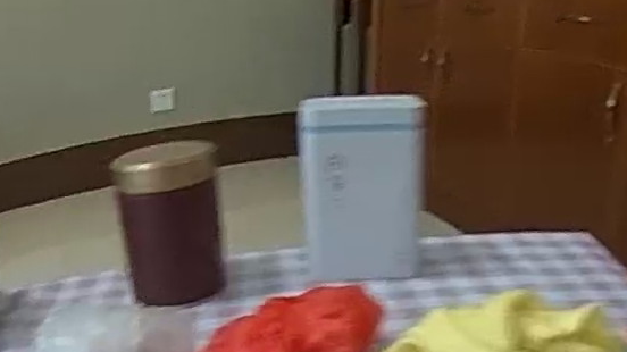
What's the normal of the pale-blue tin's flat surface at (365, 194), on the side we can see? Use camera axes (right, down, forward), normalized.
[-0.05, 0.22, -0.97]

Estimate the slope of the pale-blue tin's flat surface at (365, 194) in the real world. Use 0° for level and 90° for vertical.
88°

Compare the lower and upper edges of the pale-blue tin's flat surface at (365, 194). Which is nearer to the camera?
the upper edge

